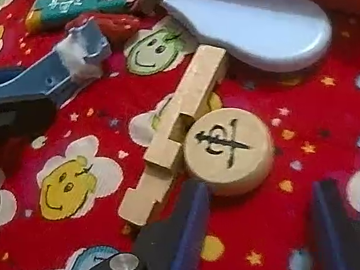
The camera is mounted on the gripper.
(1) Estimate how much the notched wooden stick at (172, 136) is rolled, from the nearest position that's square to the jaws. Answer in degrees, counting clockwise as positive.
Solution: 24
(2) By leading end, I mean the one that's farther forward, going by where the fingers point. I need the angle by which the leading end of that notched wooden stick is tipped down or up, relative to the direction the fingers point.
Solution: up by 46 deg
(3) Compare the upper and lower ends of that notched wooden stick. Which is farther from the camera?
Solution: the upper end
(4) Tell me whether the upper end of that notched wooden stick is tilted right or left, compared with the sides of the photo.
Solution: right
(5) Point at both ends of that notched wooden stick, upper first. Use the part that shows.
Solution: (214, 45) and (133, 227)
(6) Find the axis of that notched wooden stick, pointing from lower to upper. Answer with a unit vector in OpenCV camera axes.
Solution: (0.39, -0.87, 0.30)
